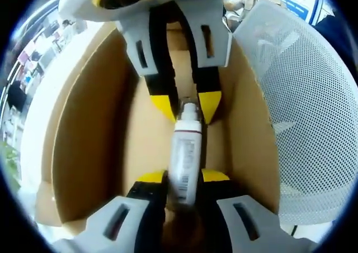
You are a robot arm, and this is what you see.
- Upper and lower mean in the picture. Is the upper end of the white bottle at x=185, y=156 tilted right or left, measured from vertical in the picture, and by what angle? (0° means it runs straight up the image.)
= 4 deg right.
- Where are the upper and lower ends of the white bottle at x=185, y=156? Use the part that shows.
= x=189, y=102 and x=181, y=209
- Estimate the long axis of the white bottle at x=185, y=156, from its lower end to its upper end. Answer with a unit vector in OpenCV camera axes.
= x=0.08, y=-0.94, z=0.33
